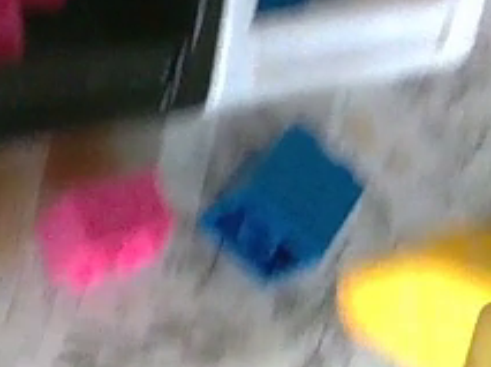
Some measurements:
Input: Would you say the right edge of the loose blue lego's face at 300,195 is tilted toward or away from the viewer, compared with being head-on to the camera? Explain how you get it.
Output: Normal (right, down, forward): x=0.50, y=-0.33, z=-0.80
Result: away from the viewer
